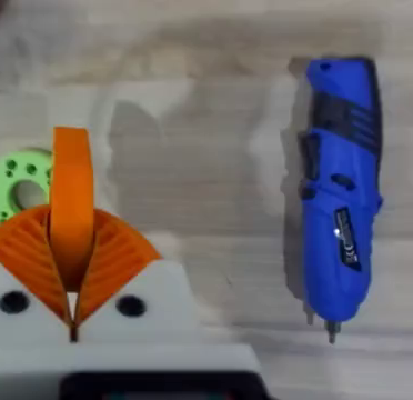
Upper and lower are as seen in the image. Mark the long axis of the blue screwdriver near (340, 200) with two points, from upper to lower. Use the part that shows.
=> (349, 55) and (331, 342)
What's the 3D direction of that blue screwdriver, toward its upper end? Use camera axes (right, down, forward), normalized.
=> (0.01, -0.98, -0.18)
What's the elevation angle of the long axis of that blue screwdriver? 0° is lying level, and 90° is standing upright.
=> 3 degrees
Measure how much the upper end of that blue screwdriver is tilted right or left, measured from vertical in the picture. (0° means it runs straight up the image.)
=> 4 degrees right
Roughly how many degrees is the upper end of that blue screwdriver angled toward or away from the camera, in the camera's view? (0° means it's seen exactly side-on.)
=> 10 degrees toward the camera
